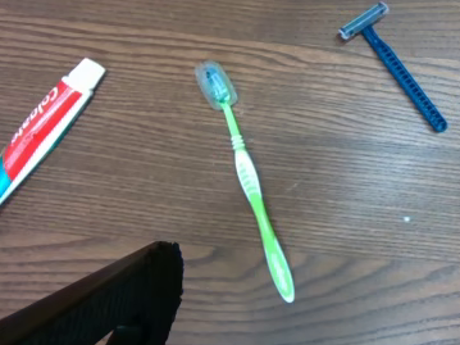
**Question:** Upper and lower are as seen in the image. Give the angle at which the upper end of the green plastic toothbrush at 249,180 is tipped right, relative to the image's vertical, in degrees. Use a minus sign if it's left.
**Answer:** -18

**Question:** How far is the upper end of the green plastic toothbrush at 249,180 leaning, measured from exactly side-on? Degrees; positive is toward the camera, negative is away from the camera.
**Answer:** -3

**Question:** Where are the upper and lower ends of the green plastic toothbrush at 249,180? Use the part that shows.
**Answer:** 210,60 and 290,302

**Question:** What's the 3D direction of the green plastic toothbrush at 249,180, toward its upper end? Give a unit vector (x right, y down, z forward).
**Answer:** x=-0.31, y=-0.95, z=0.08

